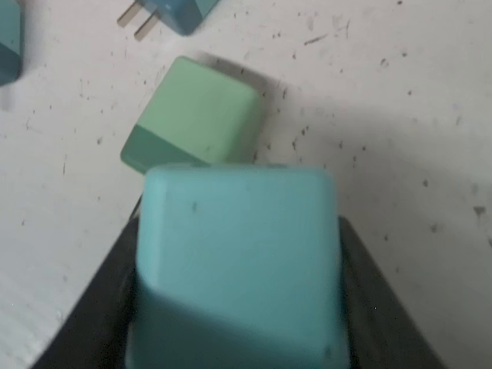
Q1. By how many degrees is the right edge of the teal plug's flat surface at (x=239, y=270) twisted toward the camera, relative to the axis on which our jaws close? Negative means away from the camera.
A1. 2

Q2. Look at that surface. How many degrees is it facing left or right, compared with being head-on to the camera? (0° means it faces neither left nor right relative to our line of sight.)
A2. left by 1 degree

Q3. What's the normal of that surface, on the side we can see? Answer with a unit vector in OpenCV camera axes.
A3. x=0.00, y=-0.01, z=-1.00

